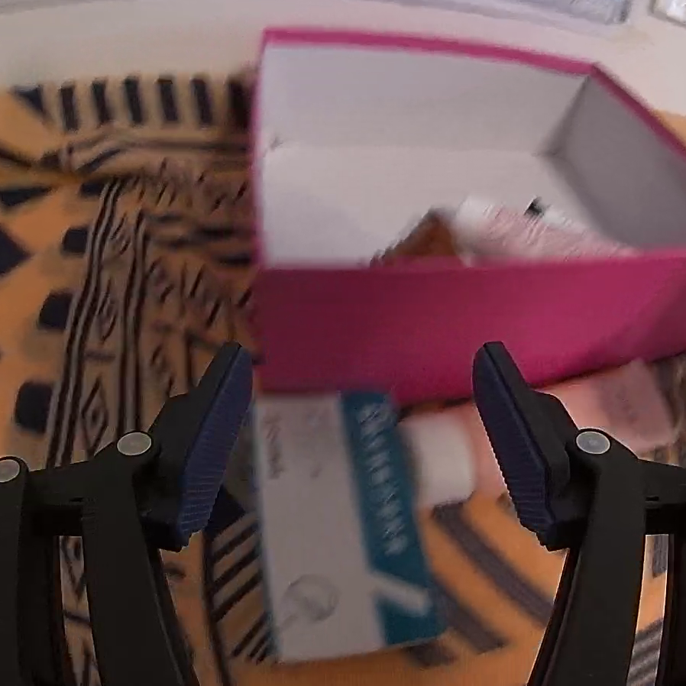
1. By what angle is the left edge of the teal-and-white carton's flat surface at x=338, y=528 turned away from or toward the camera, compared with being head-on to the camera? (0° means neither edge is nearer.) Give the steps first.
Normal (right, down, forward): (0.10, -0.57, -0.82)
Result: 5 degrees toward the camera
